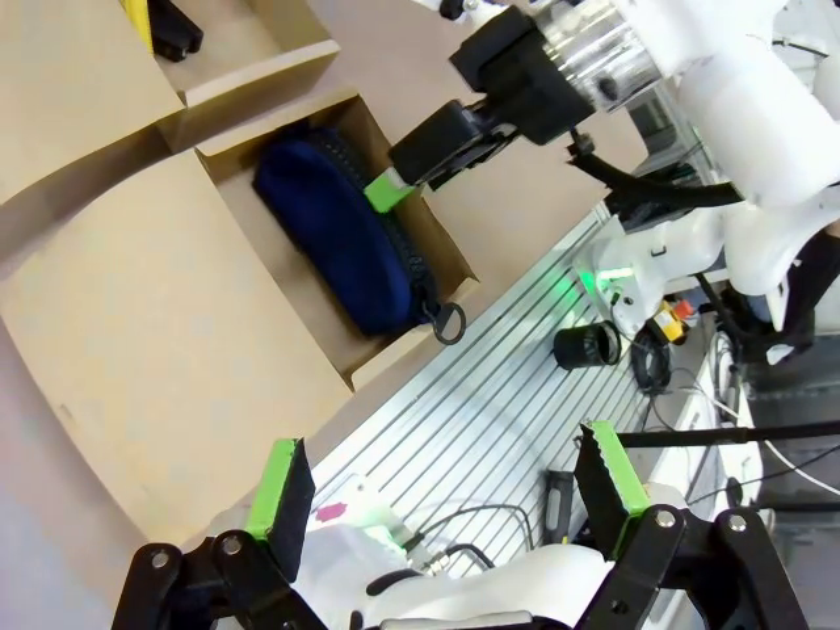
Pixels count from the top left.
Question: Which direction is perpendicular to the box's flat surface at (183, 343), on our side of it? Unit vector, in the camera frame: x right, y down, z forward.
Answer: (0.52, -0.16, -0.84)

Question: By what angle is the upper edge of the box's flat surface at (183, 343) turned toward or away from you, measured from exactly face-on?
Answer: 6° away from me

